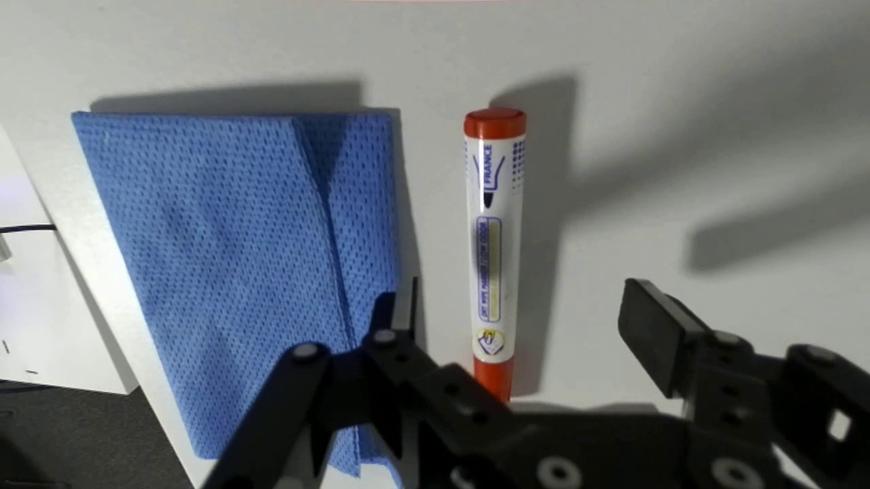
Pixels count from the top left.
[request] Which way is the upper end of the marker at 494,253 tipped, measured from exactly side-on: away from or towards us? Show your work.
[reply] Ends: upper 495,108; lower 493,400
Axis, lower to upper (right, down, forward): [-0.05, -0.88, -0.47]
Result: Towards us.
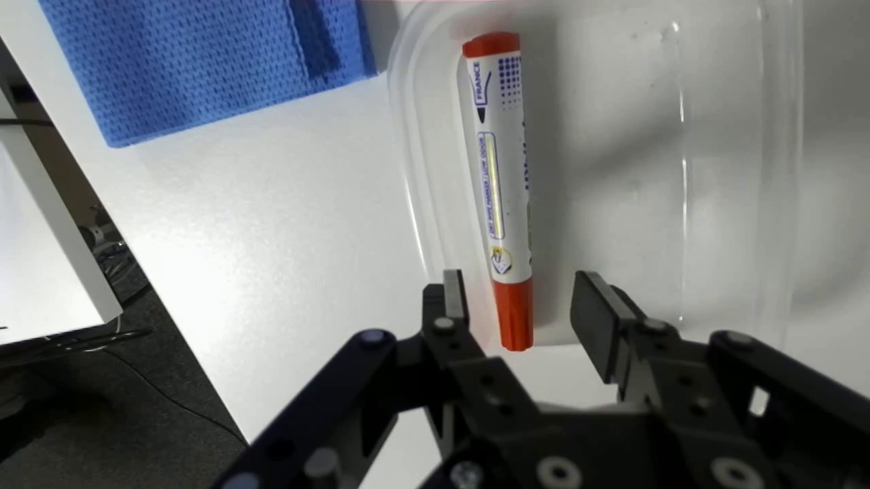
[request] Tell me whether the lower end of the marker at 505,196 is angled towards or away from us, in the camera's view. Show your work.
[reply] Ends: lower 518,350; upper 491,33
Axis, upper to lower (right, down, forward): [0.14, 0.91, 0.39]
Result: Away from us.
